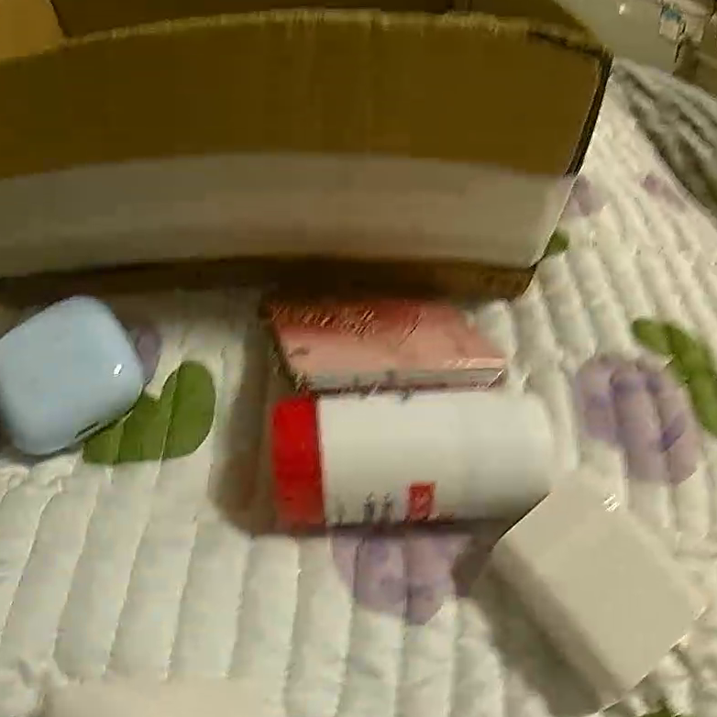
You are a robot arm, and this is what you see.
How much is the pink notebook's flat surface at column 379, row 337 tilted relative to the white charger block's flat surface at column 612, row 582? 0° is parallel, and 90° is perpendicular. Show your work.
Normal (right, down, forward): x=0.04, y=-0.88, z=-0.47
Other normal: x=-0.12, y=-0.66, z=-0.74
Result: 22°
